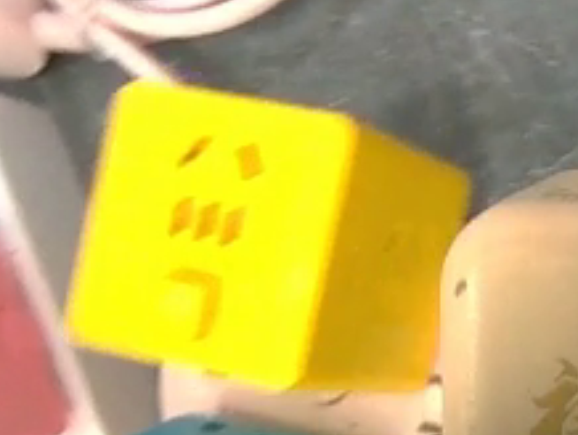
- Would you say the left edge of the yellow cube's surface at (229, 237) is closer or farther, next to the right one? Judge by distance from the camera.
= Farther
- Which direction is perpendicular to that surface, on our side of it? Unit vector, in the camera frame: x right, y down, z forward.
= [-0.53, -0.15, -0.83]
